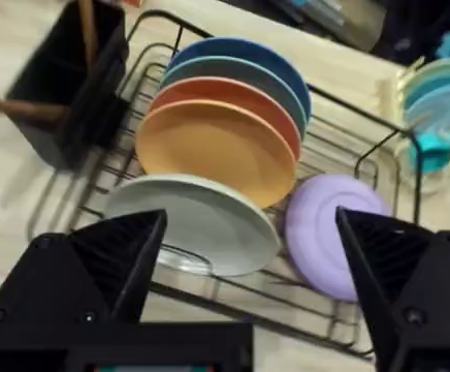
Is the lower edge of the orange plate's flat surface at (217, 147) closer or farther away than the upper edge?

farther away

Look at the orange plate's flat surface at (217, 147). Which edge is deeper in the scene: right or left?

left

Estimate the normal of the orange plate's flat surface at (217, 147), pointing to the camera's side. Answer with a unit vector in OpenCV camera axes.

[-0.17, 0.75, -0.63]

